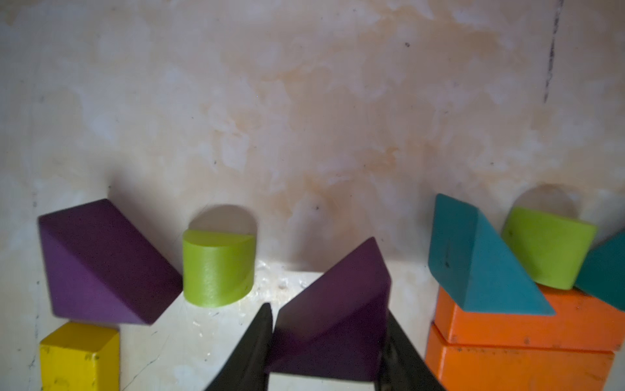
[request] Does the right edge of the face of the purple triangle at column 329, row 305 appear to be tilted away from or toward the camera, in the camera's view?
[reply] toward
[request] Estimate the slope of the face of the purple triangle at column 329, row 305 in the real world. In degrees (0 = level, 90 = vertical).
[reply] 81°
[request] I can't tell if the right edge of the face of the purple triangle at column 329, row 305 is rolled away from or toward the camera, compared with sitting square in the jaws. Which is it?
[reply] toward
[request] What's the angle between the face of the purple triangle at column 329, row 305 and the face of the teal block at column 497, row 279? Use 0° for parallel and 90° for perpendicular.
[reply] 80°
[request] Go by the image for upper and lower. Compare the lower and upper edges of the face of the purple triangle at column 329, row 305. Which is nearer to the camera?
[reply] lower
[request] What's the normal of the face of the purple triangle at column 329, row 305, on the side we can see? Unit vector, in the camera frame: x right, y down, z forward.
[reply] x=-0.59, y=-0.75, z=-0.30
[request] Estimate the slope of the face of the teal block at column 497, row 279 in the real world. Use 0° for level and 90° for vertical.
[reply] 2°
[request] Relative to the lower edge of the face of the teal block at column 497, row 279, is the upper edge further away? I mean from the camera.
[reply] no
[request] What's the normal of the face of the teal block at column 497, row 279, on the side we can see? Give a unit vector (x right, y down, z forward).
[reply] x=0.02, y=0.15, z=-0.99
